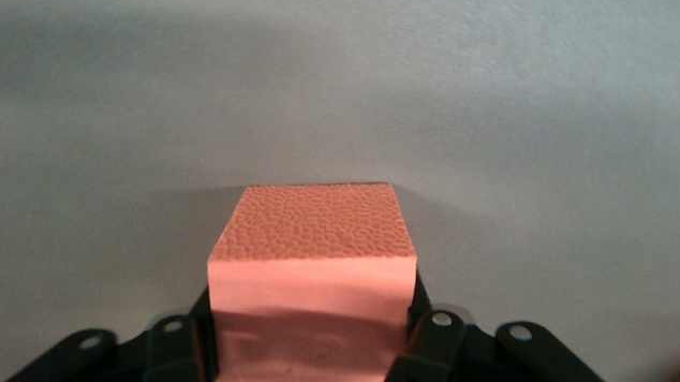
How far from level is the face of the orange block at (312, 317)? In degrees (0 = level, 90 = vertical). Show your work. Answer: Normal (right, down, forward): [0.04, 0.32, -0.95]
Up: [0.04, 0.36, -0.93]
Result: 3 degrees
